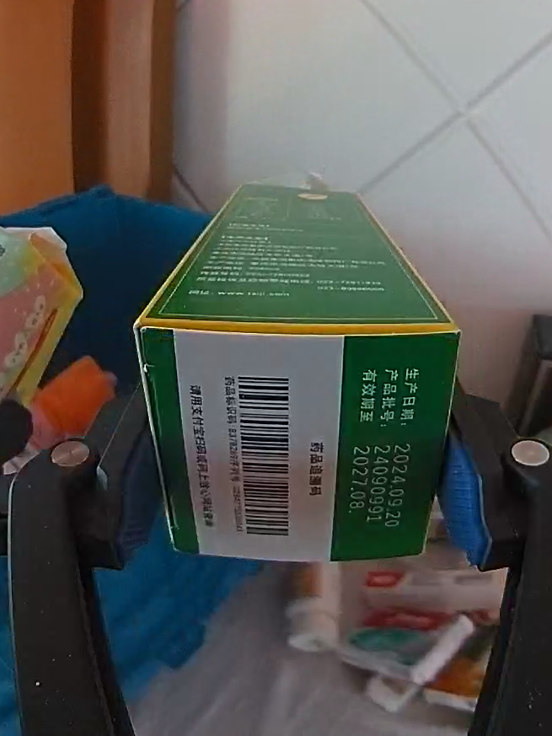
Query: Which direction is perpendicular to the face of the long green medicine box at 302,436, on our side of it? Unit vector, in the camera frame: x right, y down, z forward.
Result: x=-0.05, y=0.48, z=-0.88
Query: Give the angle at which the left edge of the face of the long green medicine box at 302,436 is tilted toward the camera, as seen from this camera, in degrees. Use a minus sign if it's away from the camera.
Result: 0
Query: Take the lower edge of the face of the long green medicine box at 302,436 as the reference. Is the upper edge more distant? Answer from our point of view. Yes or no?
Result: No.
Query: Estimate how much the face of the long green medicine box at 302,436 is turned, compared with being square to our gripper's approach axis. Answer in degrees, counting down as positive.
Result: -3
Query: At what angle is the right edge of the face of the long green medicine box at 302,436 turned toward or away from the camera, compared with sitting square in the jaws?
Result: 0°.
